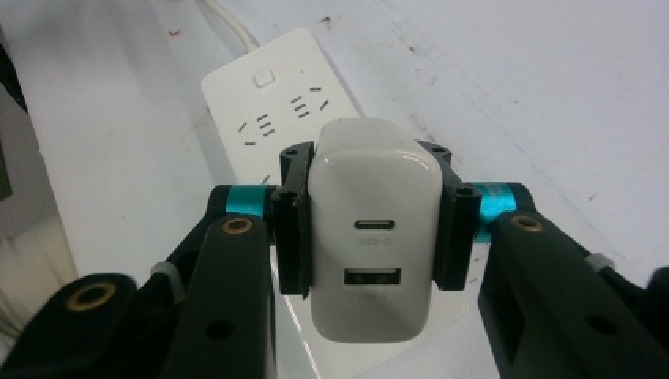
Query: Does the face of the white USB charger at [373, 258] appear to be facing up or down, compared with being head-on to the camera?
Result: Down
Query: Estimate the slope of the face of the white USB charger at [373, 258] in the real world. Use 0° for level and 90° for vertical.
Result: 38 degrees
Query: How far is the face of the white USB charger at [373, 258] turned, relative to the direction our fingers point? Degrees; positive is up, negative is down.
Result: -1
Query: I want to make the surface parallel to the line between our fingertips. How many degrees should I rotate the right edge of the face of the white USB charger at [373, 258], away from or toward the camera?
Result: Turn it 3 degrees away from the camera
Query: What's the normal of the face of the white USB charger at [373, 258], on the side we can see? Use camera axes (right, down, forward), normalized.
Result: x=-0.04, y=0.33, z=-0.94
